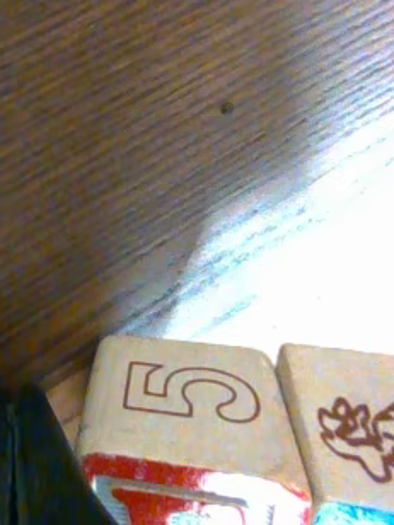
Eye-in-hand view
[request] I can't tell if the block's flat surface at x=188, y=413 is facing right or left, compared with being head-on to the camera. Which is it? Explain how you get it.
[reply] Normal (right, down, forward): [0.17, -0.84, -0.52]
Result: Right.
